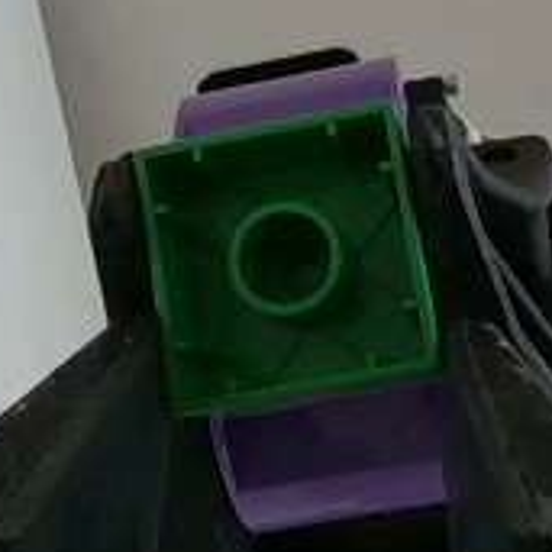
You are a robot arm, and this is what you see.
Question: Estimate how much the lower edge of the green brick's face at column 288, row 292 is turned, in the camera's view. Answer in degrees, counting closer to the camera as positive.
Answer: 5

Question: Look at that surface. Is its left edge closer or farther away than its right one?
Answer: farther away

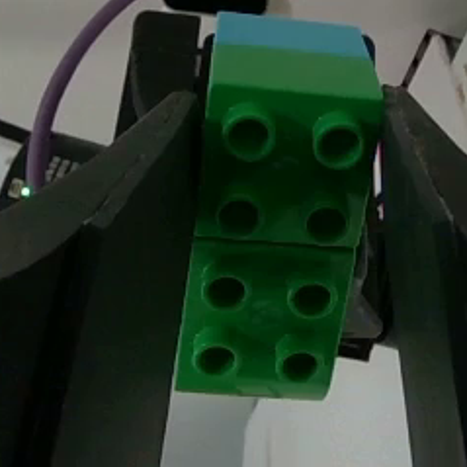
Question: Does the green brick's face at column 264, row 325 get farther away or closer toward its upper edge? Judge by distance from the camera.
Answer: closer

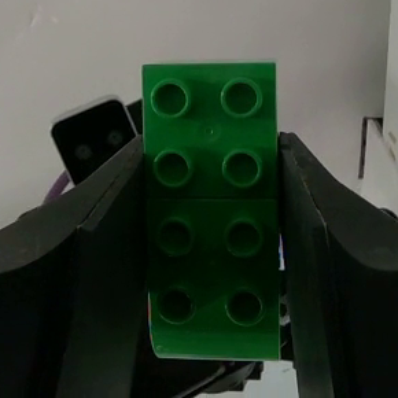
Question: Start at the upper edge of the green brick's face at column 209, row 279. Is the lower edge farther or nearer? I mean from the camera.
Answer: farther

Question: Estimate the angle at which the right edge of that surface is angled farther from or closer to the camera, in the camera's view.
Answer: closer by 8 degrees

